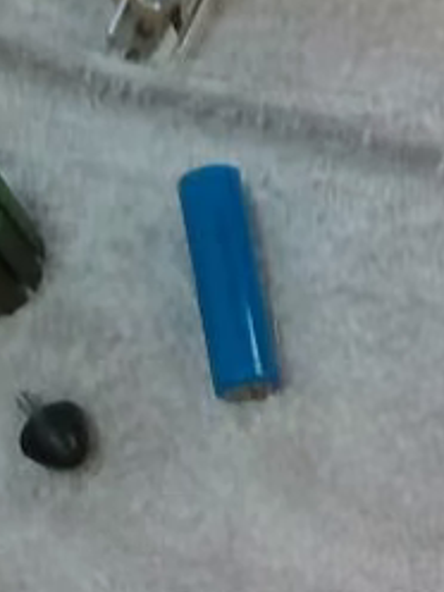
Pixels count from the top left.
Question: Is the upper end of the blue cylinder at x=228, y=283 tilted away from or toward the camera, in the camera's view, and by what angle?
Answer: away by 23 degrees

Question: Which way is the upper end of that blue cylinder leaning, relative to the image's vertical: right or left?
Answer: left

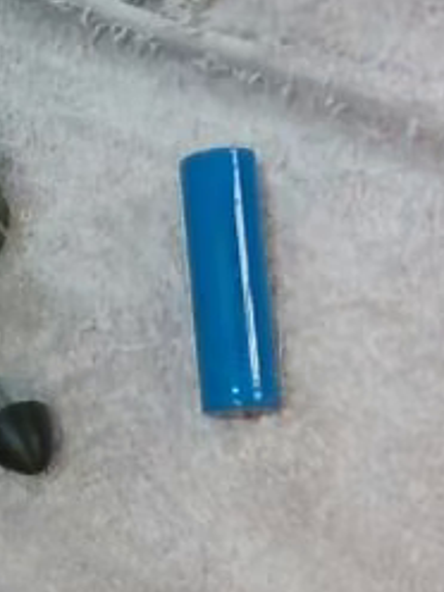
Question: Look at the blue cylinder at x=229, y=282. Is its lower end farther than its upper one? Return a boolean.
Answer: false

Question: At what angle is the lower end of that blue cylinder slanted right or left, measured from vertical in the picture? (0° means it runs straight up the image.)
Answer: right by 6 degrees

